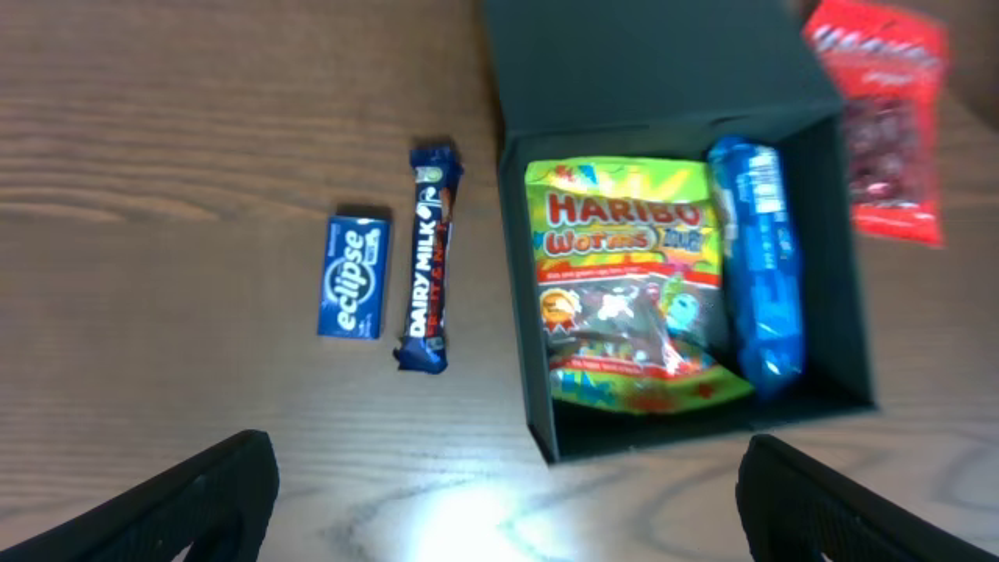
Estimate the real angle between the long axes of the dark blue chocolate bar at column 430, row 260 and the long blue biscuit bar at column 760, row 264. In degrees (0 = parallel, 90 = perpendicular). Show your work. Ends: upper column 439, row 146; lower column 420, row 373
Axis, lower to upper (right, down, forward): x=0.08, y=-1.00, z=0.02
Other ends: upper column 740, row 134; lower column 780, row 396
Other axis, lower to upper: x=-0.16, y=-0.99, z=-0.01
Result: 14°
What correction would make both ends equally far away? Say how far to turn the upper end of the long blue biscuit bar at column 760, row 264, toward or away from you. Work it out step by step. Ends: upper column 740, row 134; lower column 780, row 396
Axis, lower to upper (right, down, forward): x=-0.16, y=-0.99, z=-0.01
Result: Turn it away from me by 3°
